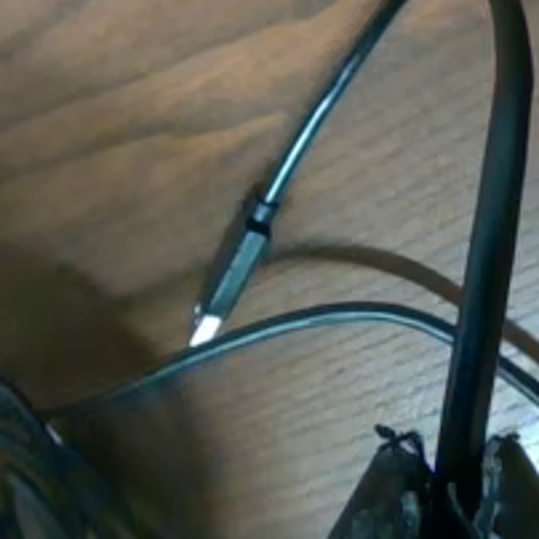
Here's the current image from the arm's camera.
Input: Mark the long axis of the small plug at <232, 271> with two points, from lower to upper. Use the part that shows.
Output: <195, 347> and <267, 197>
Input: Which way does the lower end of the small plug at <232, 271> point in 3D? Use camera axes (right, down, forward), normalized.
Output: (-0.39, 0.80, 0.45)
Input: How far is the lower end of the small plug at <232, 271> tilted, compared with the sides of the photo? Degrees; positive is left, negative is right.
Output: 26
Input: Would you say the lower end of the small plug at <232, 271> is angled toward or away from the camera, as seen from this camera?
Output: away
